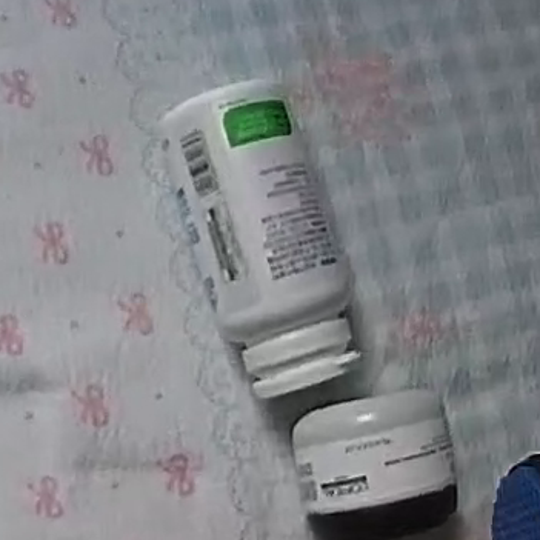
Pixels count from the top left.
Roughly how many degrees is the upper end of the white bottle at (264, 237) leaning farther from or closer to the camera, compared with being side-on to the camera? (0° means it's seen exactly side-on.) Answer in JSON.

{"direction": "farther", "degrees": 4}

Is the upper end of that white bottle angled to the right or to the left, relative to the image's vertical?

left

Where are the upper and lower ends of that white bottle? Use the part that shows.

(220, 86) and (305, 389)

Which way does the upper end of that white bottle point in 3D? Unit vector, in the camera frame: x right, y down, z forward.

[-0.27, -0.96, 0.03]

